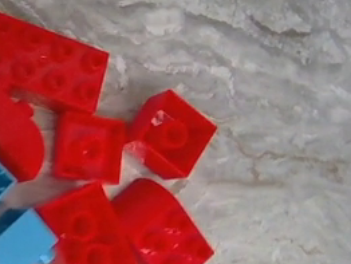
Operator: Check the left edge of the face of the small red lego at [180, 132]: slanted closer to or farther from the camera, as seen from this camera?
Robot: Closer.
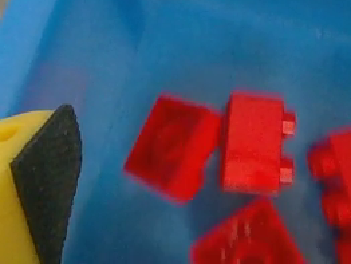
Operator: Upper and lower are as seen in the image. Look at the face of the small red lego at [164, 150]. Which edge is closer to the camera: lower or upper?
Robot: Lower.
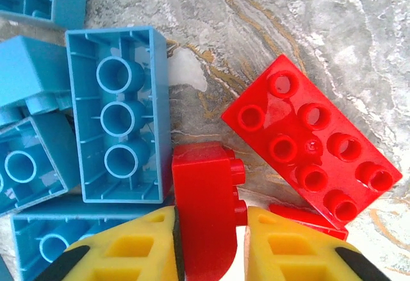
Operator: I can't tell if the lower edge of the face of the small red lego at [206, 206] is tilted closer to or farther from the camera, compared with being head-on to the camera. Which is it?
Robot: Farther.
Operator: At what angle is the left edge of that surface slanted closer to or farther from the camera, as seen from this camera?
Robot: Farther by 4°.
